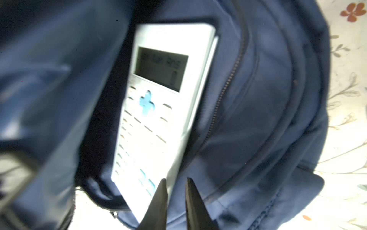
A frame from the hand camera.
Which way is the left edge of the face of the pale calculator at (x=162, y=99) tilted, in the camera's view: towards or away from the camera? Away from the camera
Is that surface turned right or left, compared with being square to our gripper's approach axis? Left
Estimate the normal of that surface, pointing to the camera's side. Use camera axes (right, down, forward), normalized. x=-0.56, y=0.12, z=-0.82
